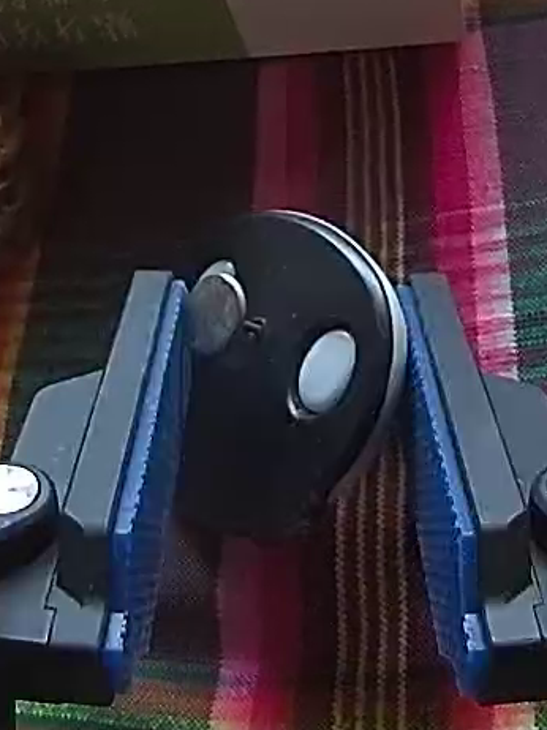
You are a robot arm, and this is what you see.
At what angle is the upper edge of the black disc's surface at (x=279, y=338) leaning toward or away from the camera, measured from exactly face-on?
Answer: 10° away.
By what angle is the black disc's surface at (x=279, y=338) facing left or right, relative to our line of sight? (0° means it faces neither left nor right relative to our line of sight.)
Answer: 33° left.
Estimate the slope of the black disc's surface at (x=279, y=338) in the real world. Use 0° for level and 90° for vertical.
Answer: 23°.
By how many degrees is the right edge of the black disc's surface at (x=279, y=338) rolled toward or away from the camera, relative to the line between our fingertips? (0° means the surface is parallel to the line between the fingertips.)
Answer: 33° toward.
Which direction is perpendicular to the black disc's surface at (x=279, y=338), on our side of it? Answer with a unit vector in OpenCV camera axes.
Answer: [-0.55, -0.12, -0.83]
